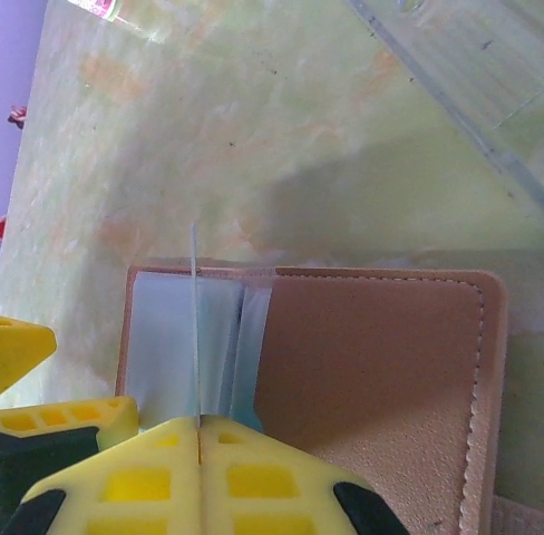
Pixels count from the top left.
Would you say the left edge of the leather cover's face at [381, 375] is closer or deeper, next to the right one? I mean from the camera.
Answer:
deeper
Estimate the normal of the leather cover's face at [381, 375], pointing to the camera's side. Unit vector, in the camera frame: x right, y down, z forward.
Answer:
[-0.69, -0.14, -0.71]
